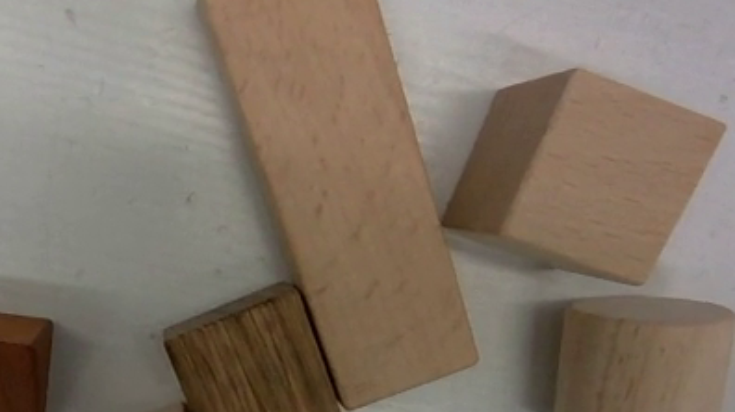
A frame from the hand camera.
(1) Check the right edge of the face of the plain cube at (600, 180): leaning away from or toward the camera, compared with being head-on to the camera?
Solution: Away from the camera
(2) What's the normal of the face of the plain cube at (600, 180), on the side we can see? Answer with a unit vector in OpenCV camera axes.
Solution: [0.25, 0.05, -0.97]
